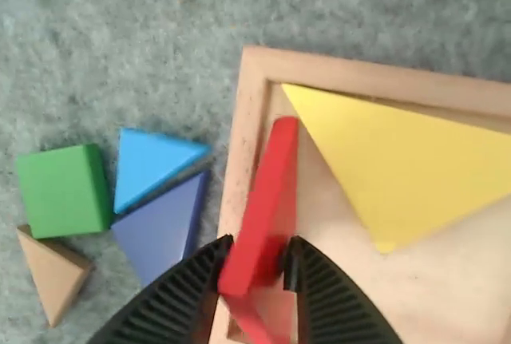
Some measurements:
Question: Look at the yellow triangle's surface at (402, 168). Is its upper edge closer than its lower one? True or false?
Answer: true

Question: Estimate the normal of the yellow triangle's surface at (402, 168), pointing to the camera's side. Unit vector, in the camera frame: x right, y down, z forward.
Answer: (-0.32, 0.23, -0.92)

